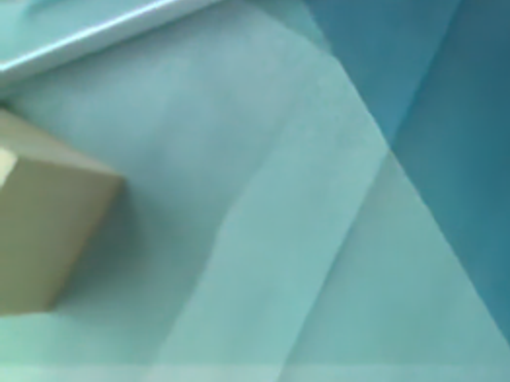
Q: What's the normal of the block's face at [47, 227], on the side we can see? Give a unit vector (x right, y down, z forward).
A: (0.80, 0.48, -0.36)
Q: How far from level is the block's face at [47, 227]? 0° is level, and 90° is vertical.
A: 88 deg.
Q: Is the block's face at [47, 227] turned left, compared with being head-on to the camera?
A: No.
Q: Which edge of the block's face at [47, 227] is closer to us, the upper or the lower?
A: The upper edge.
